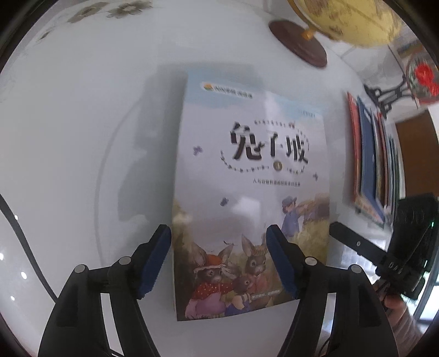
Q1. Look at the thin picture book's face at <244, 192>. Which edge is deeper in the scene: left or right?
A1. Right

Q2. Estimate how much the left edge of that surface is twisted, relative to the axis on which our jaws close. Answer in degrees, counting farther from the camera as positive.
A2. -14

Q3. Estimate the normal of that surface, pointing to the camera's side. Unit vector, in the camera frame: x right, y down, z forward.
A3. x=0.27, y=-0.14, z=-0.95

